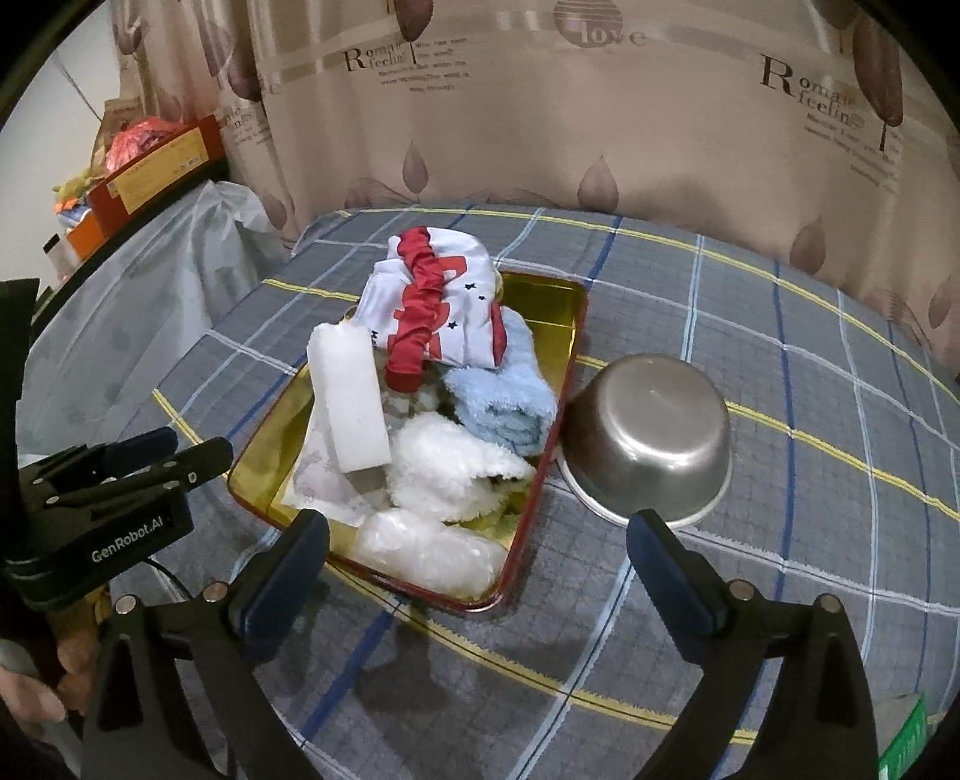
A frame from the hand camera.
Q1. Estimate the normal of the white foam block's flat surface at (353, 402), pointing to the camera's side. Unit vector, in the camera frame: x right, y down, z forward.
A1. x=0.34, y=-0.07, z=-0.94

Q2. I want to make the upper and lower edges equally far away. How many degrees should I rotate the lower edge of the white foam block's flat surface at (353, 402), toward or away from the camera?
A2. turn it 2° away from the camera

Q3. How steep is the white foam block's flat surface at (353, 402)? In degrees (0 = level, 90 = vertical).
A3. 44°

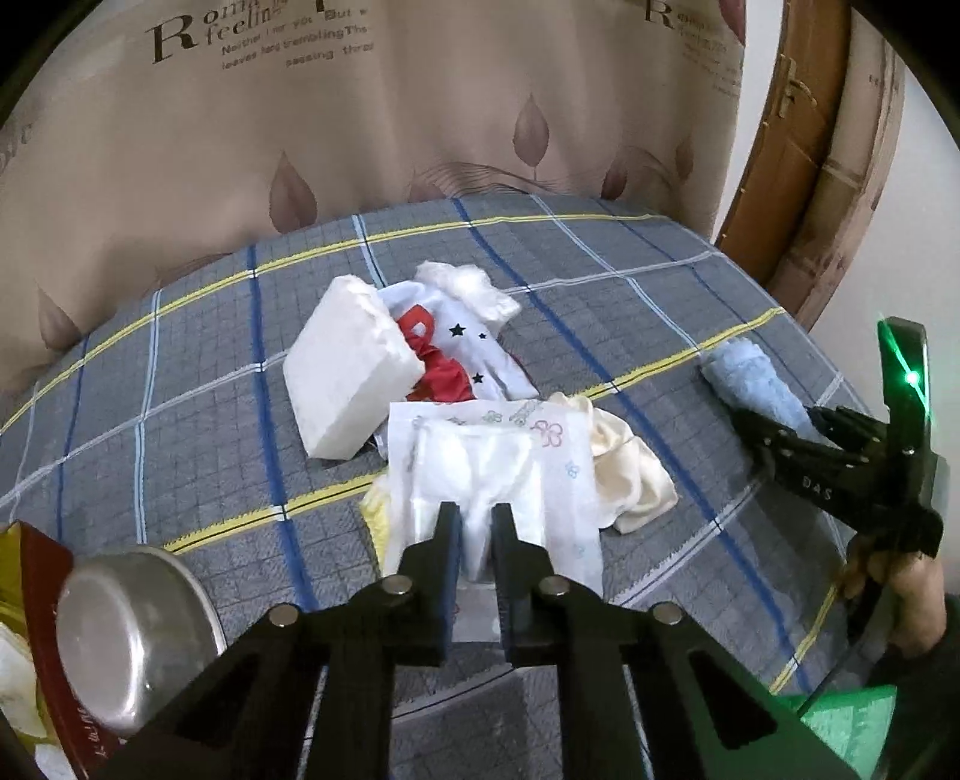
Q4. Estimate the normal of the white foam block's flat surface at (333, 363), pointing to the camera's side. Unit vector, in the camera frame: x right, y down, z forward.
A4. x=-0.49, y=-0.16, z=-0.86

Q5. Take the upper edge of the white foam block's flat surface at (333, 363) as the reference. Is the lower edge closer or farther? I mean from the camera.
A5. closer

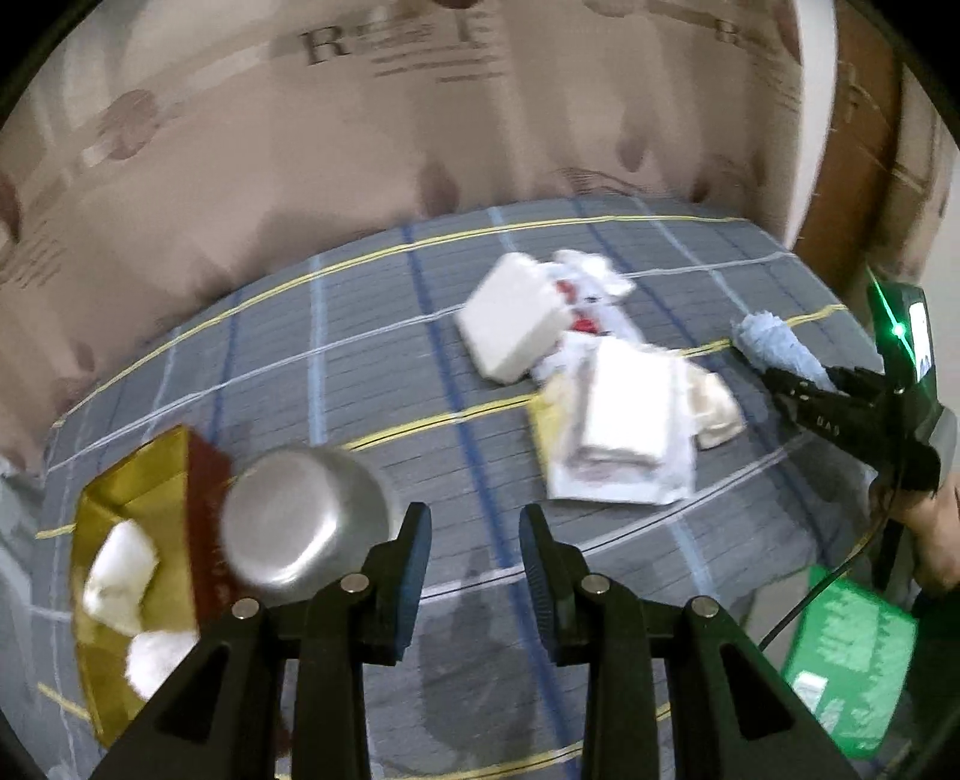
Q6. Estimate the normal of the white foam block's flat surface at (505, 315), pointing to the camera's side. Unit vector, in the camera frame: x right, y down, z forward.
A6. x=-0.69, y=-0.18, z=-0.70

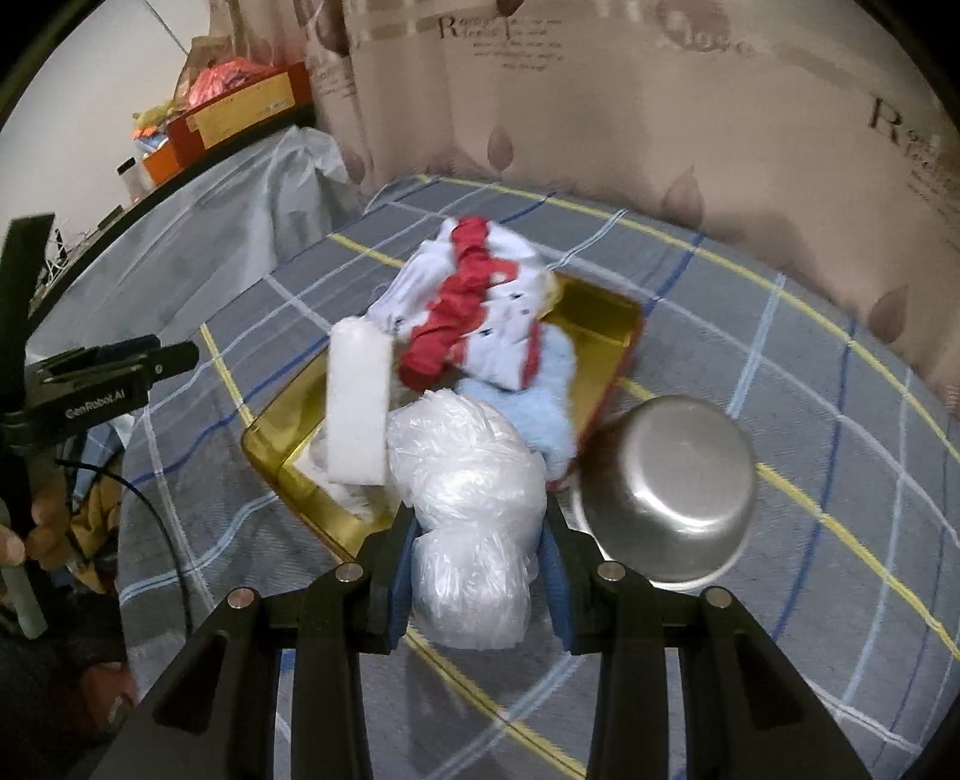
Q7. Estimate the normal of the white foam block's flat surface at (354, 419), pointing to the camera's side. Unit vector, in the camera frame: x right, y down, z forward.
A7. x=0.05, y=0.10, z=-0.99

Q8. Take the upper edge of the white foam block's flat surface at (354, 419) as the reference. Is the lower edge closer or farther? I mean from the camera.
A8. farther

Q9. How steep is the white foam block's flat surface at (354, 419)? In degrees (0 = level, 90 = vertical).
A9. 45°

